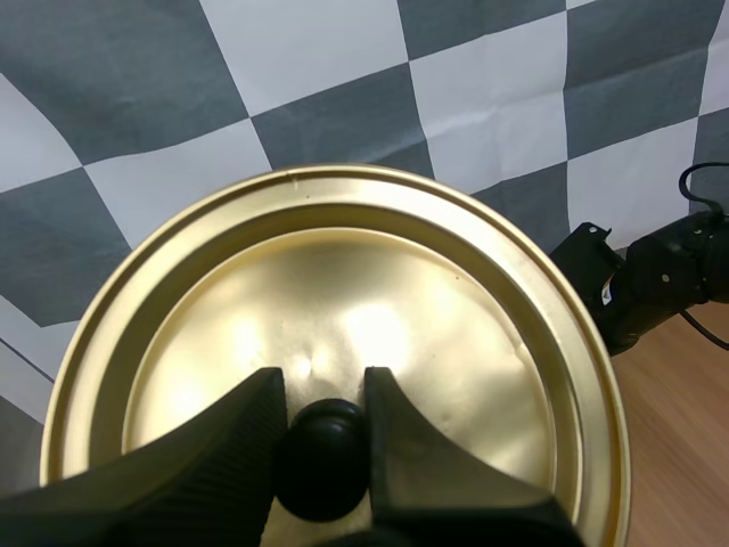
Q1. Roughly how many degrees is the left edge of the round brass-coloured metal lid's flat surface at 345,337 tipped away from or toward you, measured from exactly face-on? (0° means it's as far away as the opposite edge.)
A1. 4 degrees away

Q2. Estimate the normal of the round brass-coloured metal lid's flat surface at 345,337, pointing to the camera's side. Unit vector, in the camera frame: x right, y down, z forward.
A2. [-0.02, -0.21, -0.98]

